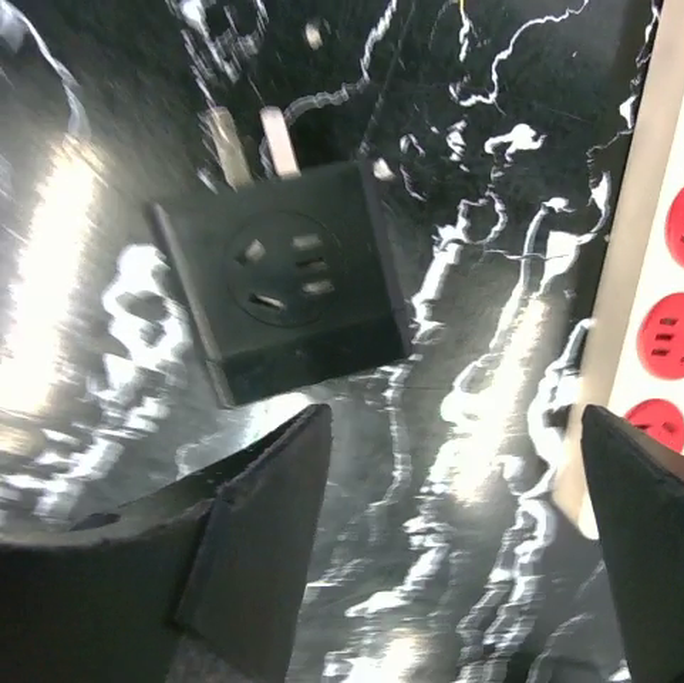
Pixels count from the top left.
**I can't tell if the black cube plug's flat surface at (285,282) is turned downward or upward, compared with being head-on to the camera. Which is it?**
Down.

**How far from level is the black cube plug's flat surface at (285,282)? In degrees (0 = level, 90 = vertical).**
0 degrees.

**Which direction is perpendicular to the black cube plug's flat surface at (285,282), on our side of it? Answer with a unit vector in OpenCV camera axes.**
[0.08, 0.25, -0.96]

